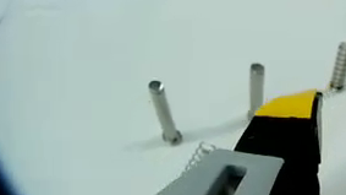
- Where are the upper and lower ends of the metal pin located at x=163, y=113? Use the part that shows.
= x=154, y=81 and x=174, y=144
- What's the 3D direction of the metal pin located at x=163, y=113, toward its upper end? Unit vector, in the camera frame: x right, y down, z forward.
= x=-0.13, y=-0.71, z=-0.69
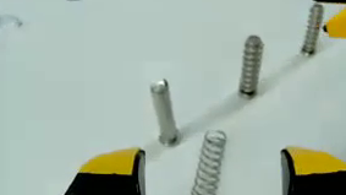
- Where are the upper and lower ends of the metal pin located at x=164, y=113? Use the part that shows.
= x=157, y=80 and x=171, y=145
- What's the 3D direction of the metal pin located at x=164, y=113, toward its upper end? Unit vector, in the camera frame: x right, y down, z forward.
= x=-0.11, y=-0.69, z=-0.71
